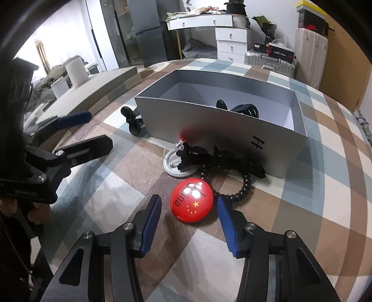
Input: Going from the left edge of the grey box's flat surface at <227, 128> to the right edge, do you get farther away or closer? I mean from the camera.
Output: closer
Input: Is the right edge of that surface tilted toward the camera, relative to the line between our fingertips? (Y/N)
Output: Y
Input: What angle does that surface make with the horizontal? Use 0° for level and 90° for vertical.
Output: 88 degrees
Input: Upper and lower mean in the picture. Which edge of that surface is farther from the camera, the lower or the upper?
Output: lower
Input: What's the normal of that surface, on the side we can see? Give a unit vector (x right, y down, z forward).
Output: (-0.47, 0.69, -0.55)
